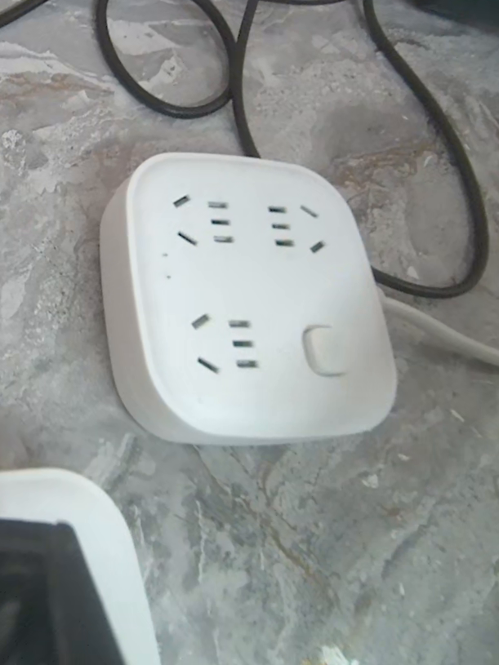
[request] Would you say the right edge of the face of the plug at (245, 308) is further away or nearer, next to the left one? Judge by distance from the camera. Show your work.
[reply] Normal (right, down, forward): (0.55, -0.27, -0.79)
Result: further away
